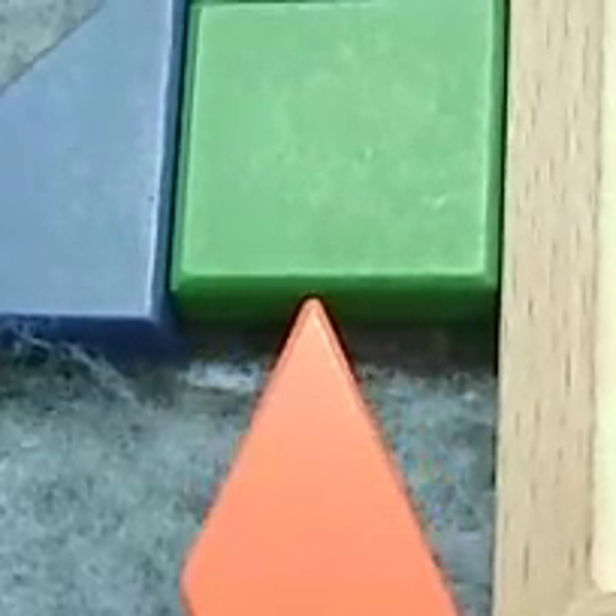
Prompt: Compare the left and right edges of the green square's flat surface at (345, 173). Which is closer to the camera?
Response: The right edge

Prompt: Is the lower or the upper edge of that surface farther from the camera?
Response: The upper edge

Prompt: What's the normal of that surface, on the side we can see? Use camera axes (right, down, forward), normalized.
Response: (-0.15, -0.44, -0.89)

